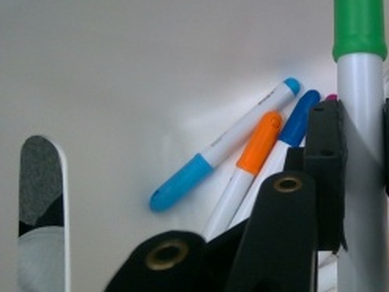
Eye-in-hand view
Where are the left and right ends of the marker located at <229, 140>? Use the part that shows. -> <152, 209> and <295, 80>
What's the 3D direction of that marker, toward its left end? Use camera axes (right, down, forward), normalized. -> (-0.73, 0.68, 0.07)
